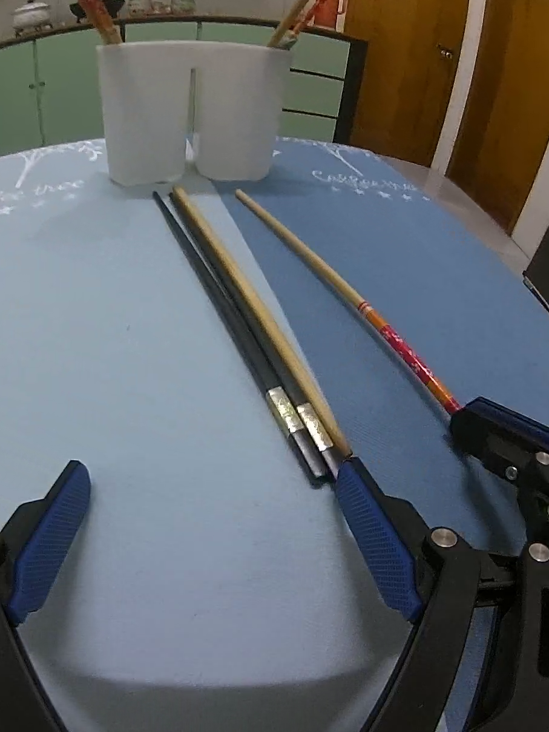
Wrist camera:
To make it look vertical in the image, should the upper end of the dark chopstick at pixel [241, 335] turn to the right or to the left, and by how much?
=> Turn it right by 31°
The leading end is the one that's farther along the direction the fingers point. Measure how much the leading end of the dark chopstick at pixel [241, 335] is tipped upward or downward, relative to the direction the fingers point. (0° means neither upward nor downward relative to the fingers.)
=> Up by 34°
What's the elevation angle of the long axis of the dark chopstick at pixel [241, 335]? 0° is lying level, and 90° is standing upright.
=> 1°
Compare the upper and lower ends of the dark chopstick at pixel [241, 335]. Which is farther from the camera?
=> Upper
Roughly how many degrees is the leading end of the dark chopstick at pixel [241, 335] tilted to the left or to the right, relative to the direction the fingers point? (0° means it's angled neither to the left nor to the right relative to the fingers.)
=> Left by 24°
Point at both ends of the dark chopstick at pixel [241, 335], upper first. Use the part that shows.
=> [153, 192] and [323, 481]
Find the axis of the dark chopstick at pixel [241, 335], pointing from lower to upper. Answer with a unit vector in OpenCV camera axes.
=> x=-0.44, y=-0.72, z=0.53
